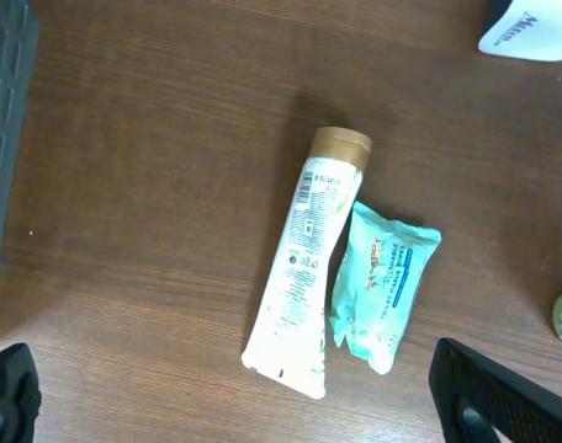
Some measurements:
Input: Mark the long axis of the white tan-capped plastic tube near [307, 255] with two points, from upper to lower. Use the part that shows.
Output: [343, 128] and [271, 384]
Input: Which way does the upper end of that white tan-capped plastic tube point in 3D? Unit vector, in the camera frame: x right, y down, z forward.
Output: x=0.26, y=-0.96, z=-0.05
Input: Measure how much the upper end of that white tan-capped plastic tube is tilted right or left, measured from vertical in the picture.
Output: 16° right
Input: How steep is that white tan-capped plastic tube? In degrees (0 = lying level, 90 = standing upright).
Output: 6°
